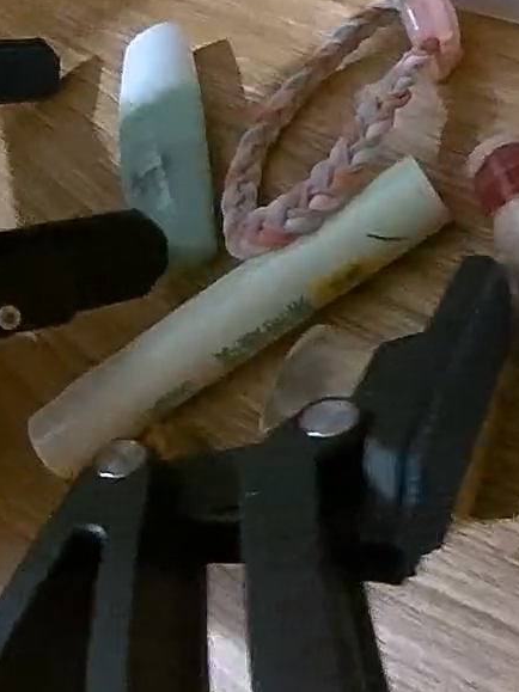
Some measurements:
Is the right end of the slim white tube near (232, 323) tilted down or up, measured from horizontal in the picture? up
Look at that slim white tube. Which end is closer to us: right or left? the right end
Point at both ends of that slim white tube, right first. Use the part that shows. (436, 192) and (37, 454)
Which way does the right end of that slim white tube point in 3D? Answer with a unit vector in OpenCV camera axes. x=0.80, y=-0.52, z=-0.30
